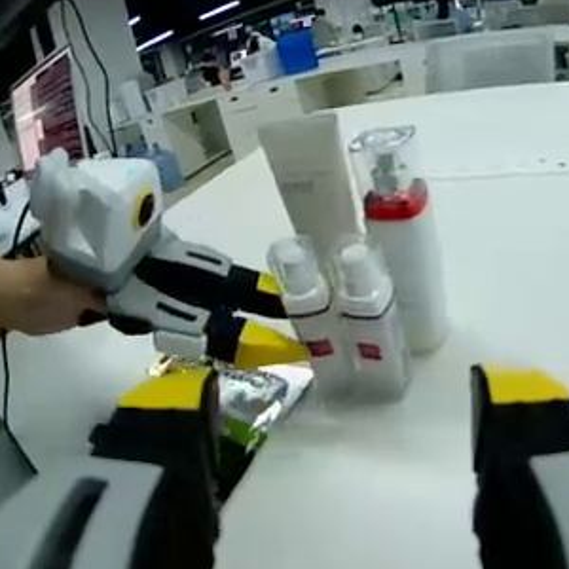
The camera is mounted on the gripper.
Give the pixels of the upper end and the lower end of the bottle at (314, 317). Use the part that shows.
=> (286, 238) and (343, 396)
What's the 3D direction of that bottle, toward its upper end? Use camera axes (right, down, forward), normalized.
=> [-0.30, -0.82, -0.49]
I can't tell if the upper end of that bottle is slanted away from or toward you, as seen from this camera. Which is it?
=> toward me
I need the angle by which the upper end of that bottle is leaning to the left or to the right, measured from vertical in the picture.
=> 20 degrees to the left
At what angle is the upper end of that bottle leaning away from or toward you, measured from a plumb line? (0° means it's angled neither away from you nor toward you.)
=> 3 degrees away from me
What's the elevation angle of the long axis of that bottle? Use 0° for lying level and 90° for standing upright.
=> 87 degrees
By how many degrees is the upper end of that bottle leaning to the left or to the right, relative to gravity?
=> 1 degree to the right
